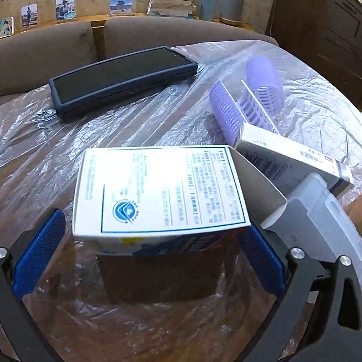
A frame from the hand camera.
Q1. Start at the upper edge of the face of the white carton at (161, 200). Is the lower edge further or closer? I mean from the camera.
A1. Closer.

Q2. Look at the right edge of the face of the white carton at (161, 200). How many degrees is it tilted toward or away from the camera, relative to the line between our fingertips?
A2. 0 degrees.

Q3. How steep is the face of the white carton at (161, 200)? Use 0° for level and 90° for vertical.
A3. 1 degree.

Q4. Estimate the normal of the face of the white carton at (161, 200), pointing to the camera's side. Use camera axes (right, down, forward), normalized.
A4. [0.16, -0.48, -0.86]

